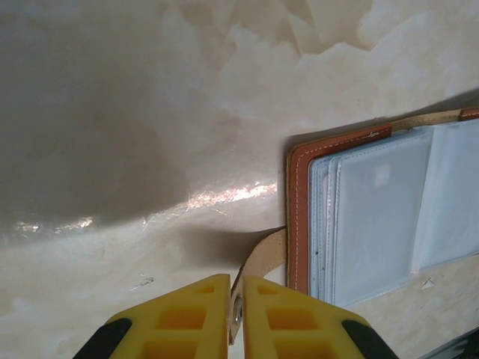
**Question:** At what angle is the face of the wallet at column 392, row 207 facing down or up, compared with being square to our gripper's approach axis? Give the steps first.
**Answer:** Normal (right, down, forward): (0.40, 0.35, -0.85)
Fingers: (-0.01, -0.43, 0.90)
Result: Up by 4°.

